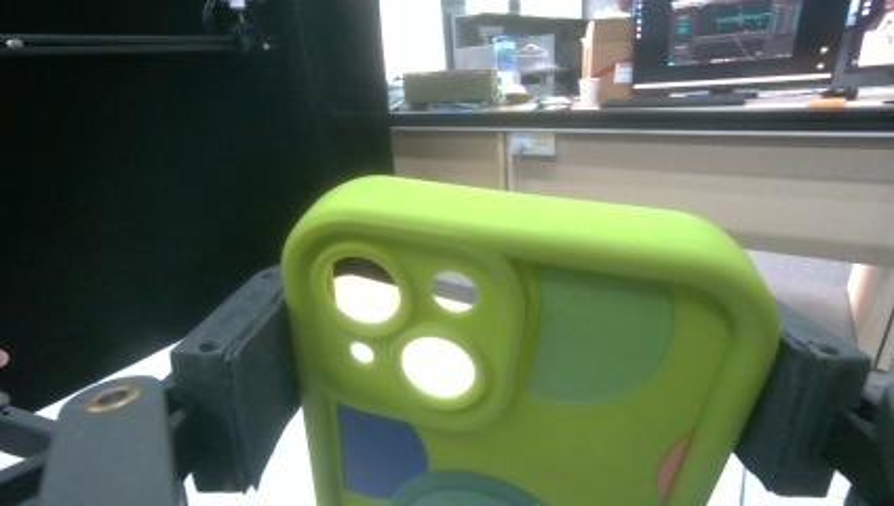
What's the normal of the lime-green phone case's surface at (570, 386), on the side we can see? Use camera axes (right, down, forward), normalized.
(-0.19, 0.35, -0.92)
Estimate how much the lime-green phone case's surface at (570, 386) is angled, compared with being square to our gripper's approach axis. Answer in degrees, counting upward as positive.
-3
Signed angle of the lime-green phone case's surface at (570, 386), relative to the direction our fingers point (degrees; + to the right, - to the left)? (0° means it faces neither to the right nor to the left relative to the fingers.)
-11
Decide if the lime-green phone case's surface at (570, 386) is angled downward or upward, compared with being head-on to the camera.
down
